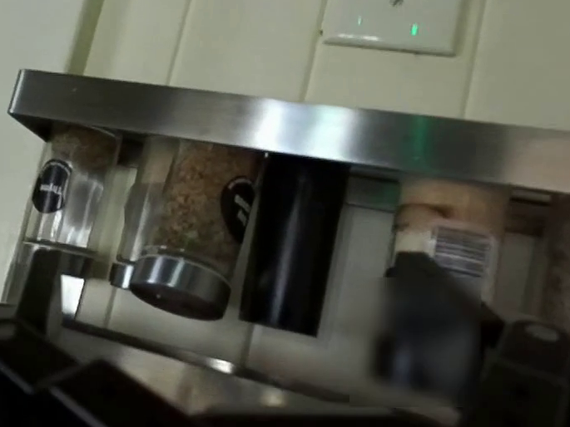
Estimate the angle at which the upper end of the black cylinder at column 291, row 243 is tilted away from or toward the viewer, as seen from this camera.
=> away by 8°
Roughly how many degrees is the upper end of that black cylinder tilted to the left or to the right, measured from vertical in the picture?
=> right by 9°
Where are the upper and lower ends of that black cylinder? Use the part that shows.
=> column 305, row 158 and column 278, row 329
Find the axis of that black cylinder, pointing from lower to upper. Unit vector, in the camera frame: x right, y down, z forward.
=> [0.15, -0.97, 0.18]
